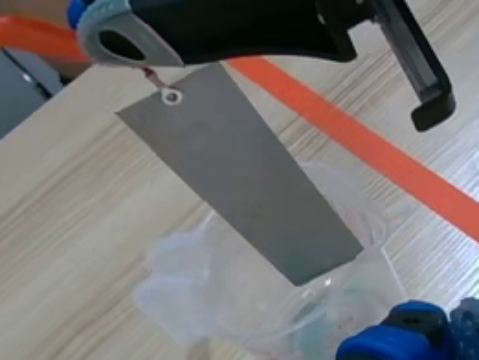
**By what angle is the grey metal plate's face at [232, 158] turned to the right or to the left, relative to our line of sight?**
0°

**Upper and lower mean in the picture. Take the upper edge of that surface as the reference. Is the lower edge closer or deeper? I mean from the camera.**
Deeper

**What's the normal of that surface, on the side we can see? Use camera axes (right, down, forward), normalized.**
[0.01, 0.57, -0.82]

